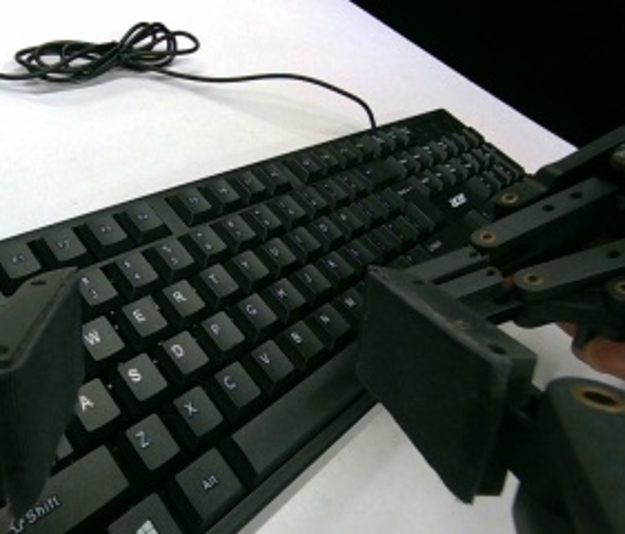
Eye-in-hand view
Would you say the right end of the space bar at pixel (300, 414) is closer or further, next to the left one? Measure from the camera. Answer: further
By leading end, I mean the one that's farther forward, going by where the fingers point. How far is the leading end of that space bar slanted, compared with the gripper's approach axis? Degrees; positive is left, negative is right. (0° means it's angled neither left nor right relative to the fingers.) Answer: -48
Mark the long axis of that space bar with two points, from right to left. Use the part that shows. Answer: (364, 358) and (235, 470)
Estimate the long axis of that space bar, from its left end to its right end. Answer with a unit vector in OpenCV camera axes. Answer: (0.56, -0.34, 0.76)
